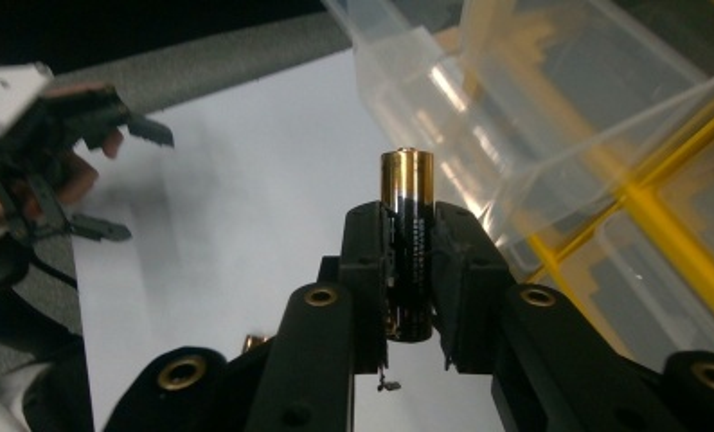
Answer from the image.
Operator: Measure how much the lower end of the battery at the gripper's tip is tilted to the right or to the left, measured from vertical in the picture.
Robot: 1 degree to the right.
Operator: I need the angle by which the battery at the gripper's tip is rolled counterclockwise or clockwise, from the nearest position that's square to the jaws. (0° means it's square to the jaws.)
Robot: 1 degree counterclockwise.
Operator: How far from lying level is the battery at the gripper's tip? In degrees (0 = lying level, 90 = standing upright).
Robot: 24 degrees.
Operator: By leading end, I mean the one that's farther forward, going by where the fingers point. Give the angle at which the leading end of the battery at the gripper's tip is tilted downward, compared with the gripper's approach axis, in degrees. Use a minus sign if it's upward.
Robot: -69
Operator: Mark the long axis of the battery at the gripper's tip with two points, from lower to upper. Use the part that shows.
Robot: x=411, y=340 and x=407, y=148
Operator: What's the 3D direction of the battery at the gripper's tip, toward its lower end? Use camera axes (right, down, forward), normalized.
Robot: x=0.01, y=1.00, z=-0.05
